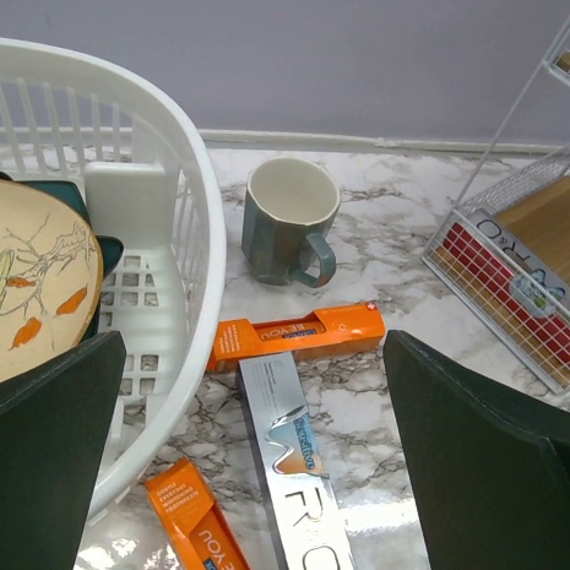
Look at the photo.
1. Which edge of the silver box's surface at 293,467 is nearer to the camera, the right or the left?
Left.
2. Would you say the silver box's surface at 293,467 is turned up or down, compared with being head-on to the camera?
Up.
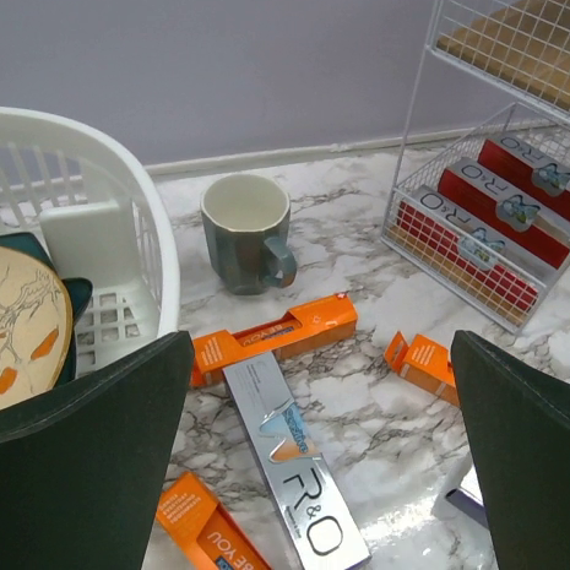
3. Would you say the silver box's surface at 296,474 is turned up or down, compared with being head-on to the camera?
Up.
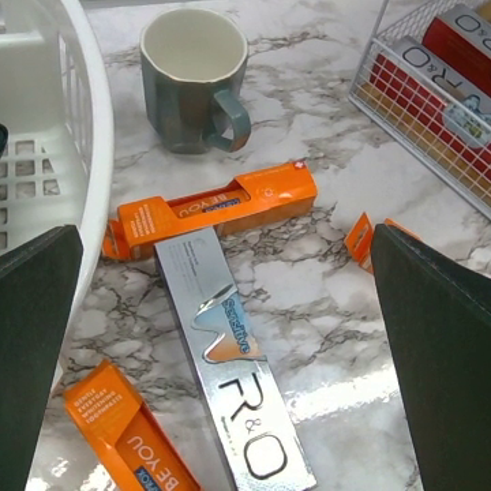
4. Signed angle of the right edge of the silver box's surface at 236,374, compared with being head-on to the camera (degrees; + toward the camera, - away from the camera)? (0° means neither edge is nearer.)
-7
